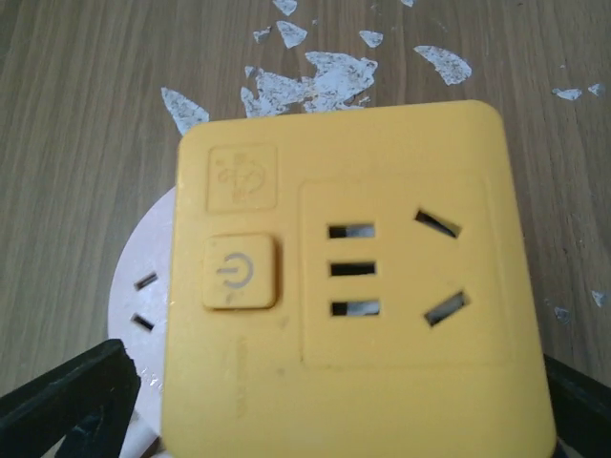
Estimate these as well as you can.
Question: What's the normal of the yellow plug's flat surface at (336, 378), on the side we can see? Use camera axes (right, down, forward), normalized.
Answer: [-0.12, -0.24, -0.96]

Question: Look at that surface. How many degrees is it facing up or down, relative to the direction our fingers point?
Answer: 40 degrees up

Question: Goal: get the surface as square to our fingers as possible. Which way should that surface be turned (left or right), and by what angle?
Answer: turn it 8 degrees right

